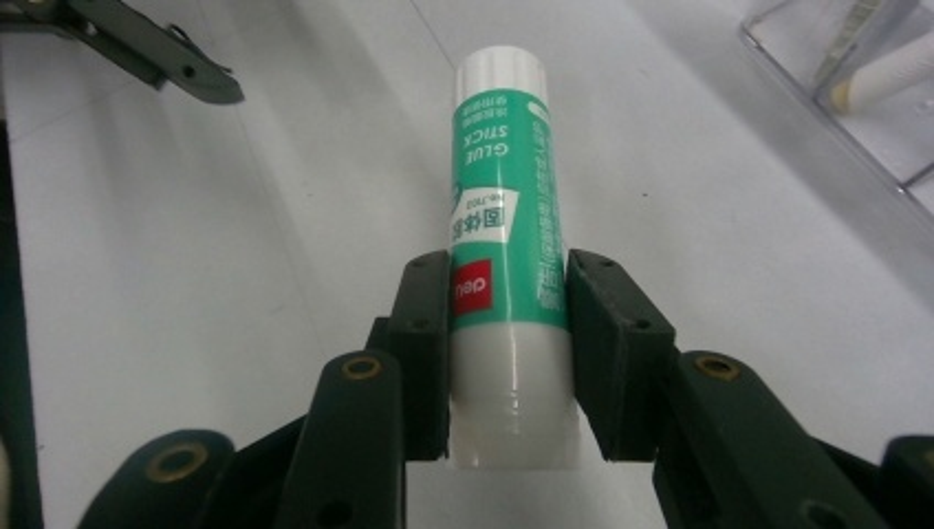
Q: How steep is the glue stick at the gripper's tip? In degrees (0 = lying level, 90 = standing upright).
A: 4 degrees
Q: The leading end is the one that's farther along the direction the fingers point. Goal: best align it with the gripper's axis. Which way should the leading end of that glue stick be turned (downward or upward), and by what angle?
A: turn it 57 degrees down
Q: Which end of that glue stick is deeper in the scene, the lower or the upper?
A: upper
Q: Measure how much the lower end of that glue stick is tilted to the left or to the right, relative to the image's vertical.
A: 3 degrees right
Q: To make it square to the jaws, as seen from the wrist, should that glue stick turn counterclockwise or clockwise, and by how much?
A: turn it 2 degrees CW
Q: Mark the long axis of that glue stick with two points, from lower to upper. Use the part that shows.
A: [520, 468] and [495, 47]
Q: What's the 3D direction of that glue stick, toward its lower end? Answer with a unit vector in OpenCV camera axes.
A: (0.03, 0.96, -0.27)
